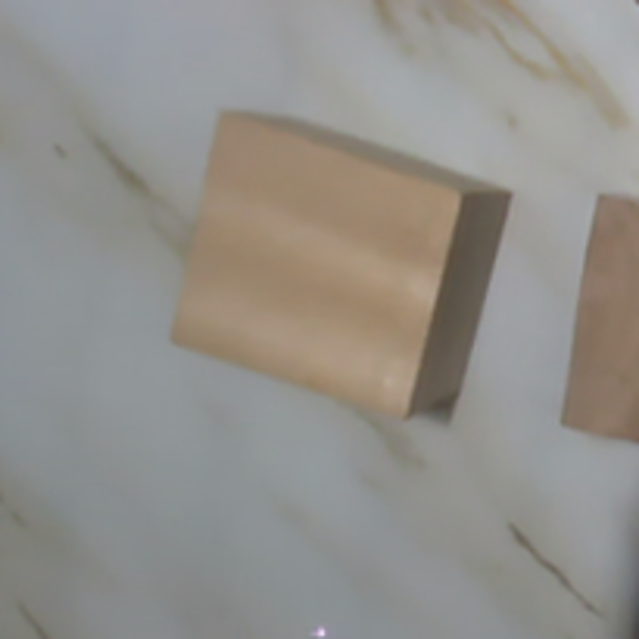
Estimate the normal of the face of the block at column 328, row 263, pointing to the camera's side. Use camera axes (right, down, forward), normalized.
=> x=-0.31, y=0.09, z=-0.95
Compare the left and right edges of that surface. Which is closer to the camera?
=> The right edge.
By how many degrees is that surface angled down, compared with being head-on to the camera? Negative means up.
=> 3
